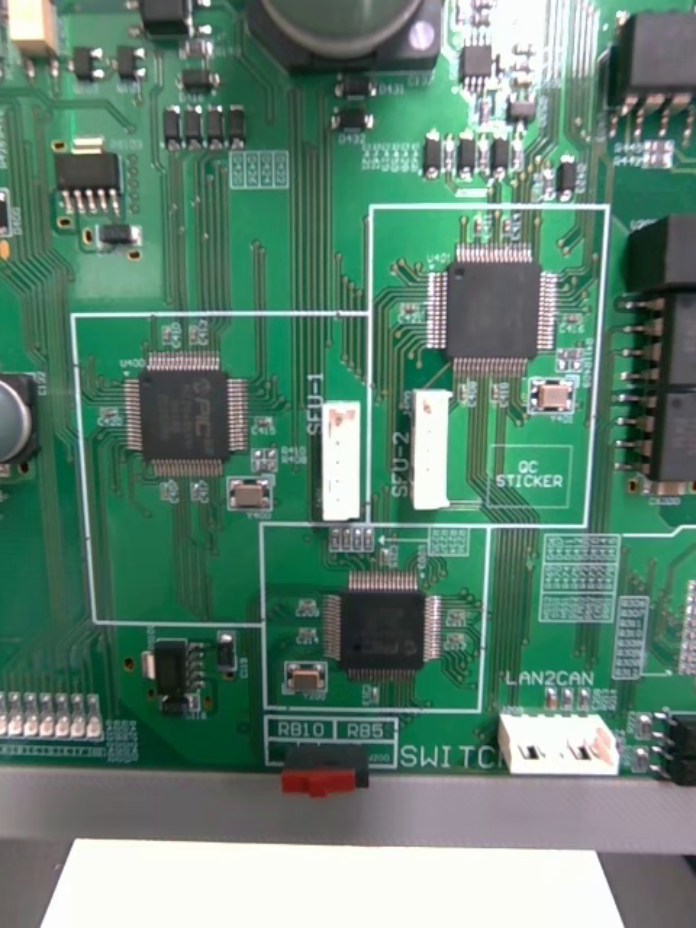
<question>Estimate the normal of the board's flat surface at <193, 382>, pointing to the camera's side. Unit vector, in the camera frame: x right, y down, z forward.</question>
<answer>(-0.02, 0.16, -0.99)</answer>
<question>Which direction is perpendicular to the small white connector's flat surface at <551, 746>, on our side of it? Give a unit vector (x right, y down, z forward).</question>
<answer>(0.01, -0.80, -0.61)</answer>
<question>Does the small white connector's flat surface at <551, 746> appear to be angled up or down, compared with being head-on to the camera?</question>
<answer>up</answer>
